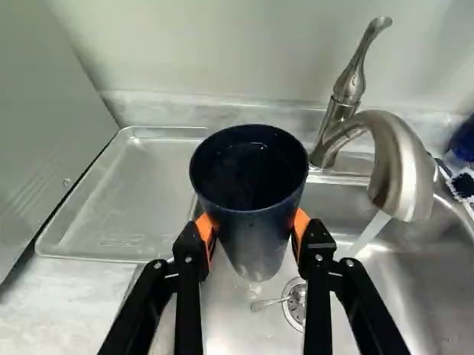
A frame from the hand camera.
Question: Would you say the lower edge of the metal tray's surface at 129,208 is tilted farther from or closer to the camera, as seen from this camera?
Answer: Closer.

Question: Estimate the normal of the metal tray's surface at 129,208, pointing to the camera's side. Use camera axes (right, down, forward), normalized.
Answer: [-0.07, -0.65, -0.75]

